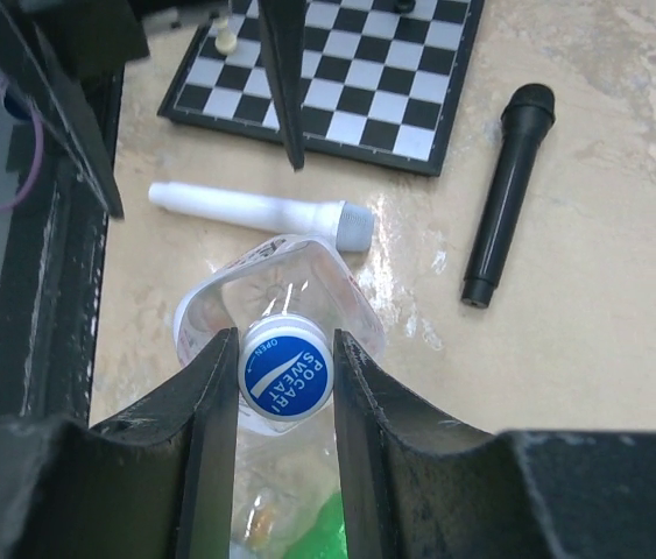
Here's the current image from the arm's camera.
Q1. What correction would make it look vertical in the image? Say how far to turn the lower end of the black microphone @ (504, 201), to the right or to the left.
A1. turn it 16 degrees to the right

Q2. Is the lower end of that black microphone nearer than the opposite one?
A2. yes

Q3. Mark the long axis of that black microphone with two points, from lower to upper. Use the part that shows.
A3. (474, 306) and (538, 84)

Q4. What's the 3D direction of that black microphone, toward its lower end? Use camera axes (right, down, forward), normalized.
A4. x=-0.33, y=0.92, z=-0.23

